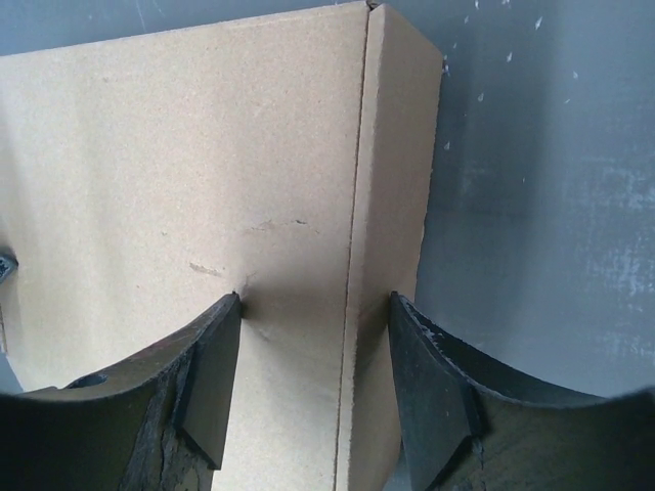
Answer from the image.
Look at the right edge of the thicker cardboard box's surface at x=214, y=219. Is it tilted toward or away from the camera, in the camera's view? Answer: Toward the camera.
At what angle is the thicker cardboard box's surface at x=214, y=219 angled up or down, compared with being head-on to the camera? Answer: Down by 11°.
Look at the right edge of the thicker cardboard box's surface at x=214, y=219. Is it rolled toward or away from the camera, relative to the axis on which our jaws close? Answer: Toward the camera.
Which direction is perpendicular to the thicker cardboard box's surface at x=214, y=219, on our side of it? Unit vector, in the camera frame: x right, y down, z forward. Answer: x=-0.51, y=0.18, z=-0.84
